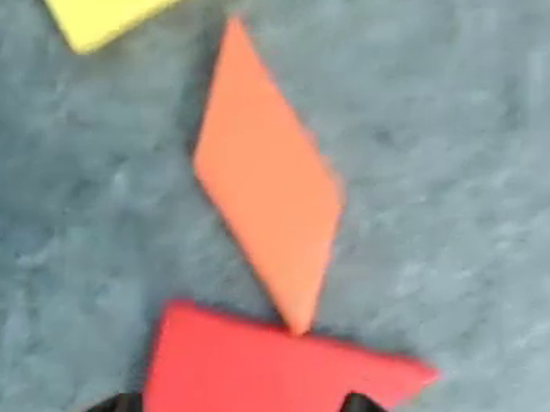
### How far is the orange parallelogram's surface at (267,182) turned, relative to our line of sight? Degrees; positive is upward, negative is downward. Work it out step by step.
Normal (right, down, forward): [0.09, 0.06, -0.99]
Result: -1

